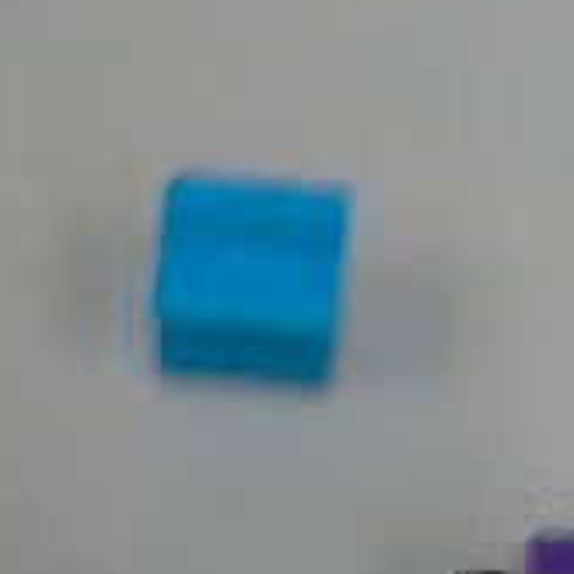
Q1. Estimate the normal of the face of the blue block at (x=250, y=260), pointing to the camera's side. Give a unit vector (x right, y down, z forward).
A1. [0.04, -0.48, -0.87]

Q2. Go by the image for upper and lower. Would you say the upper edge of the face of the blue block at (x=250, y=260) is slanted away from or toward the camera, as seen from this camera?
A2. away

